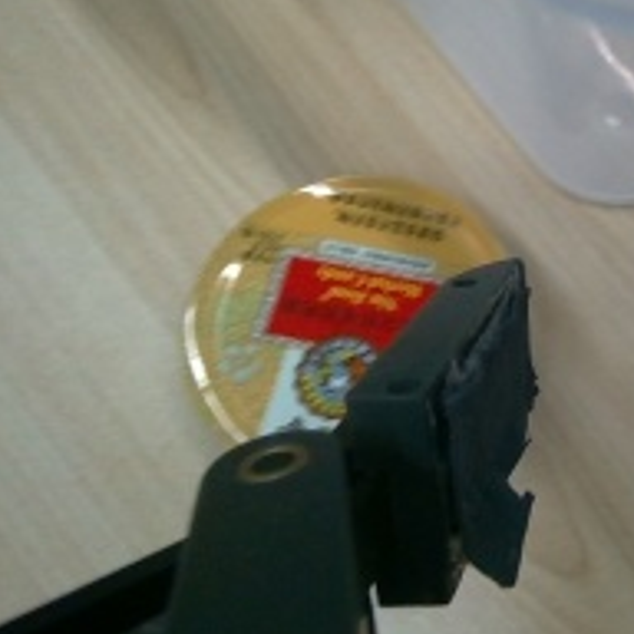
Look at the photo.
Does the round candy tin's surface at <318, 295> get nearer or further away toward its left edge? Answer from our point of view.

further away

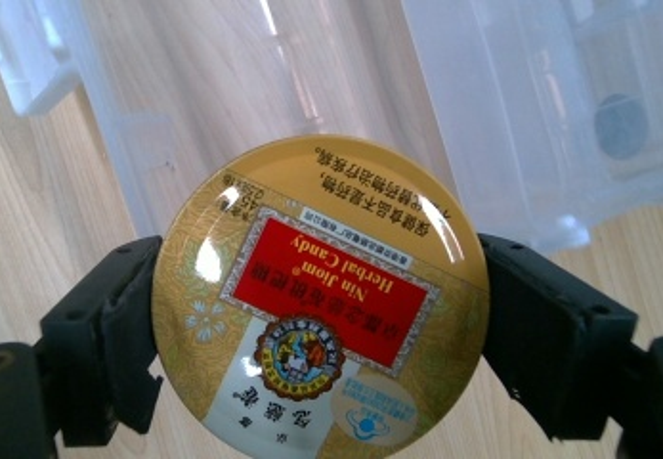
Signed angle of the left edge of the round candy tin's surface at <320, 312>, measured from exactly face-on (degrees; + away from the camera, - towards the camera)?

-6

